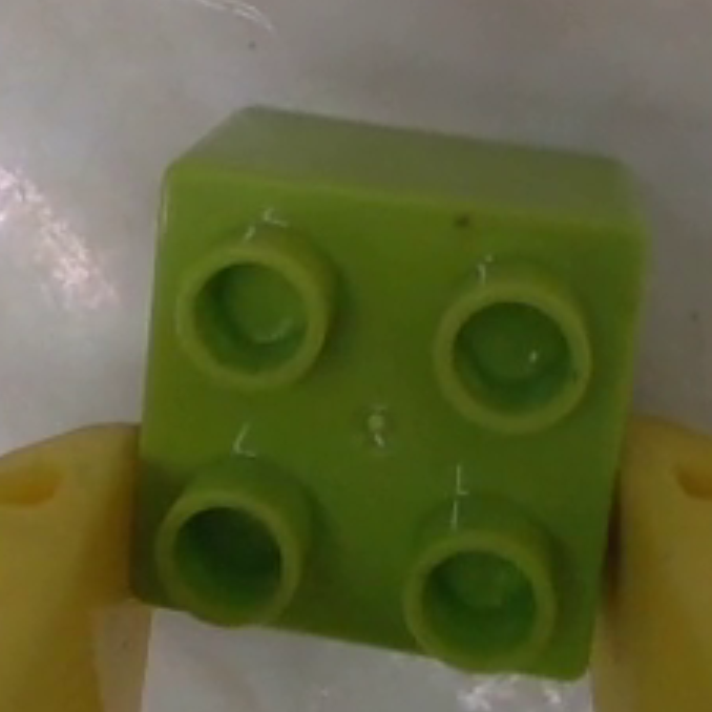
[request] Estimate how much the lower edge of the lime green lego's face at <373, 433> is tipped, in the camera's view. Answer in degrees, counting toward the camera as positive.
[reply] -24
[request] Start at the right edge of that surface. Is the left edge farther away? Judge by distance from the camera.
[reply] yes
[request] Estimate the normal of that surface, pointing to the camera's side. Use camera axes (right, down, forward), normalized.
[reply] x=-0.15, y=0.35, z=-0.92
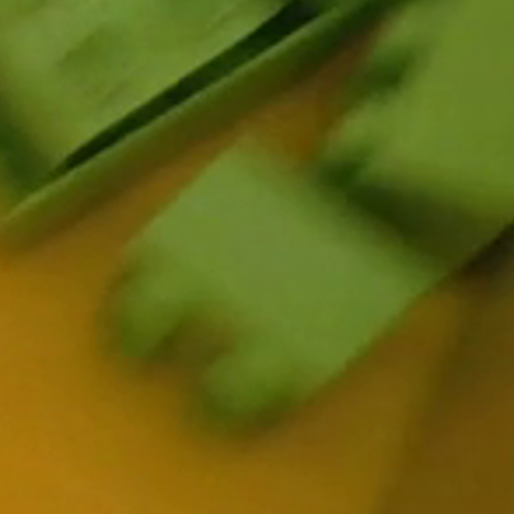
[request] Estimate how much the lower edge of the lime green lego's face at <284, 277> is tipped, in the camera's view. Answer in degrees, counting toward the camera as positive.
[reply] 18
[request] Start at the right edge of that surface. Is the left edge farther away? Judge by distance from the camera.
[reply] no
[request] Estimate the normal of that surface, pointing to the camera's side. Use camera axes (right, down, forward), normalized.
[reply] x=0.20, y=-0.31, z=-0.93
